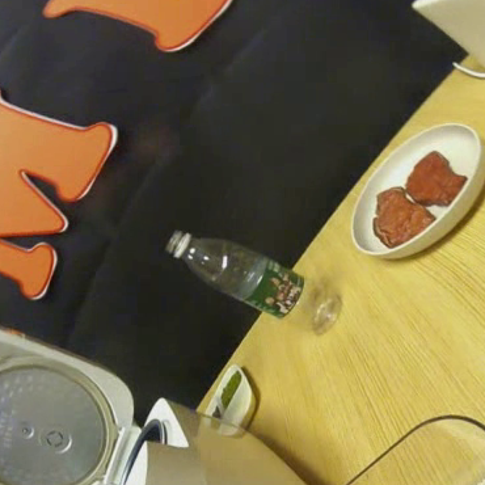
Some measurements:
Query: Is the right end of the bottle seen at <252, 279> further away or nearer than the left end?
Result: Further away
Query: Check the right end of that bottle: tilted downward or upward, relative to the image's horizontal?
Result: Down
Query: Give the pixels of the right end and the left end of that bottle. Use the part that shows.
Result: <336, 318> and <168, 240>
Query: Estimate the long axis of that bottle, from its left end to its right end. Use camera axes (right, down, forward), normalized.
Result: [0.86, 0.48, 0.15]
